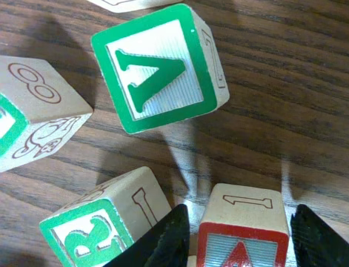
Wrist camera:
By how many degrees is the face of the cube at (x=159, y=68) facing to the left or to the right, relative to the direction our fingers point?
4° left

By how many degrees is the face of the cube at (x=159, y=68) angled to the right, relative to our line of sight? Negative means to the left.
-22

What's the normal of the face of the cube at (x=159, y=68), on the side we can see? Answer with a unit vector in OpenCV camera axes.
(-0.32, 0.22, -0.92)

